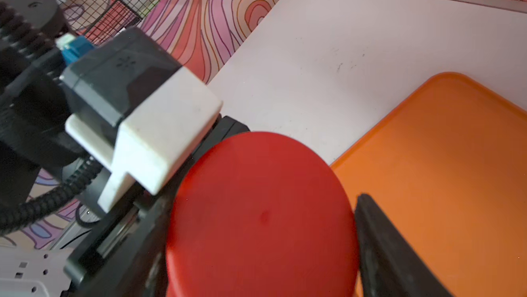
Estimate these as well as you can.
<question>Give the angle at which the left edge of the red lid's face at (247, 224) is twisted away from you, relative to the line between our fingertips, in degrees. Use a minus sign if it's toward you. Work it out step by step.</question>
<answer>Normal (right, down, forward): [0.09, -0.35, -0.93]
Line between the fingertips: [1.00, 0.01, -0.02]
Result: -6</answer>
